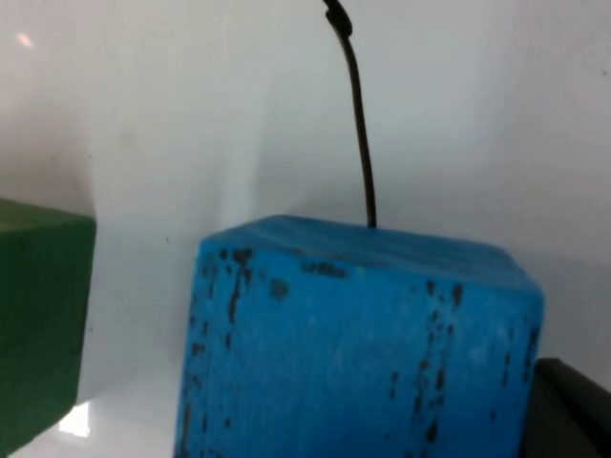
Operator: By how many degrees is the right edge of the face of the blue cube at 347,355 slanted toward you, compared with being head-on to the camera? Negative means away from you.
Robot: 4
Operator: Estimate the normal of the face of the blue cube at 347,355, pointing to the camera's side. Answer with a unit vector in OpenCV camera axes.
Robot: x=-0.13, y=0.06, z=-0.99
